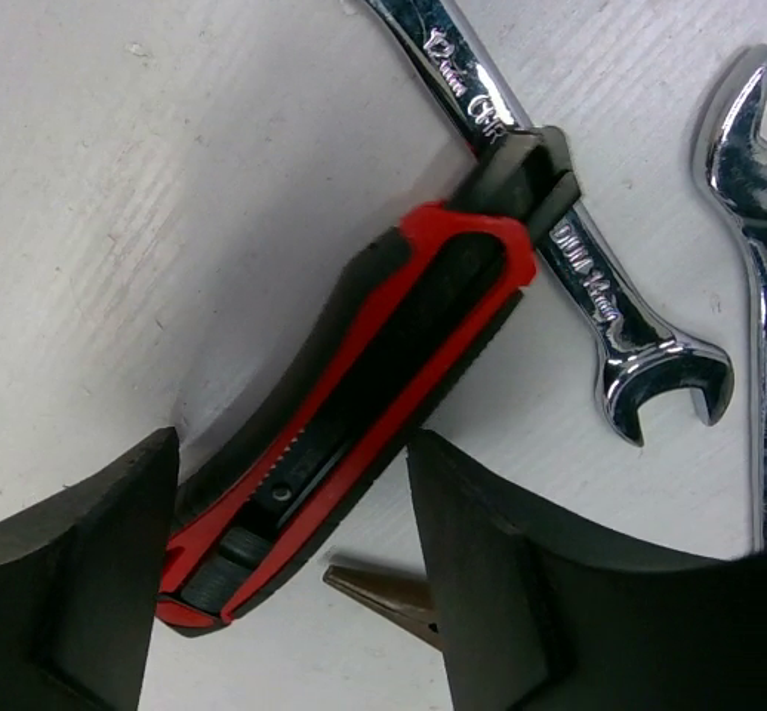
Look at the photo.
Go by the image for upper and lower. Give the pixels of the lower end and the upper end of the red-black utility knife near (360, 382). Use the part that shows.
(165, 623) and (560, 132)
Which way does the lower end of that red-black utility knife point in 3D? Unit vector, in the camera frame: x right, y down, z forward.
[-0.60, 0.75, 0.28]
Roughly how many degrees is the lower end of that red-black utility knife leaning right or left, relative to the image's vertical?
39 degrees left
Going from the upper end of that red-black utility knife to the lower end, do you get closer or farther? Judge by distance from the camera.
Farther
